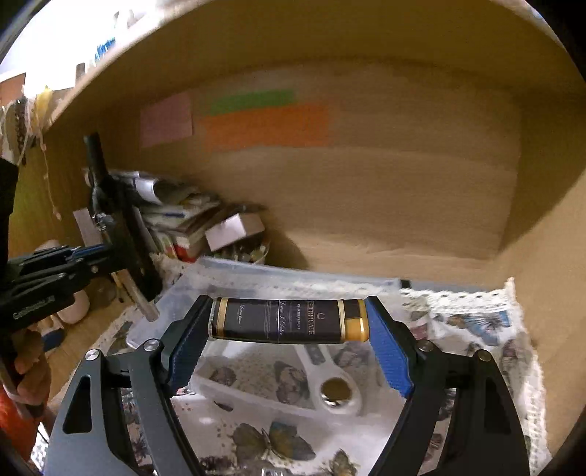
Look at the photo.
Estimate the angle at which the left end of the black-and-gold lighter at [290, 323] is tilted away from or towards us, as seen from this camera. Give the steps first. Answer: Ends: left [209, 318]; right [370, 321]
Axis, right to left (right, down, forward): x=-1.00, y=0.00, z=0.03
Result: 2° away
